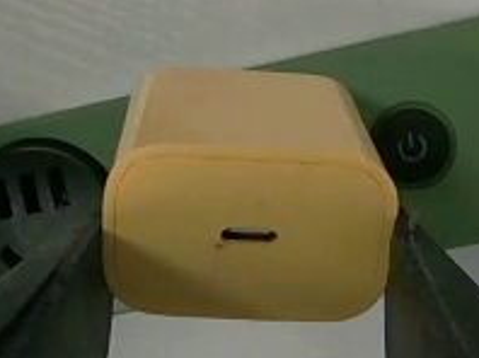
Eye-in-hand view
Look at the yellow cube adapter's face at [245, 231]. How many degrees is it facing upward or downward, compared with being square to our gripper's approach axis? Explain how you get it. Normal (right, down, forward): (-0.01, 0.39, -0.92)
Fingers: (0.03, -0.80, 0.59)
Result: Upward by 30 degrees.
